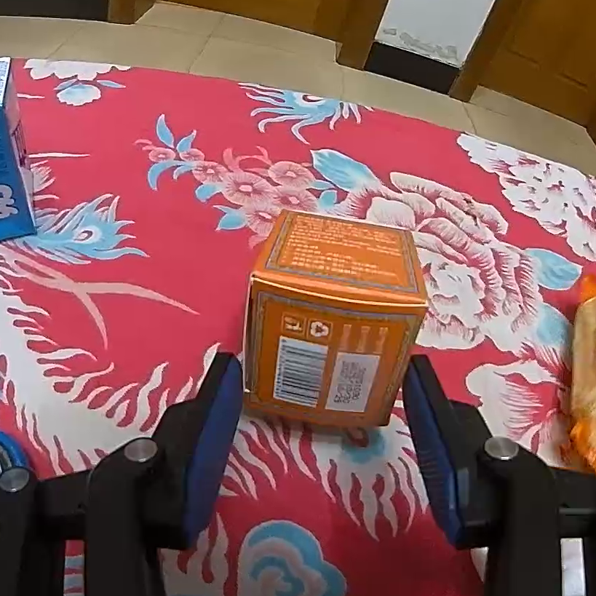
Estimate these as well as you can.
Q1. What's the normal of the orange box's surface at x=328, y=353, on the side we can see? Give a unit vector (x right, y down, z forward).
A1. (-0.13, 0.59, -0.80)

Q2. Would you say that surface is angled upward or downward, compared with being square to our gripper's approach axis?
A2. Down

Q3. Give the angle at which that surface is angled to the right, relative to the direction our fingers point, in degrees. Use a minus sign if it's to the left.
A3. -5

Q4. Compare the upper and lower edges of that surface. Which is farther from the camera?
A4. Lower

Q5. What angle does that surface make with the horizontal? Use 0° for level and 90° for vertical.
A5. 73°

